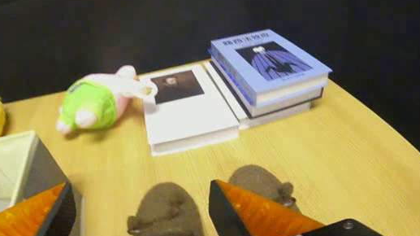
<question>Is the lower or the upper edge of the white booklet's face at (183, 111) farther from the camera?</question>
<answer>the upper edge</answer>
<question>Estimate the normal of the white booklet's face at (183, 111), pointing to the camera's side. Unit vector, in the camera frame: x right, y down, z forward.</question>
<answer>(-0.09, -0.75, -0.66)</answer>
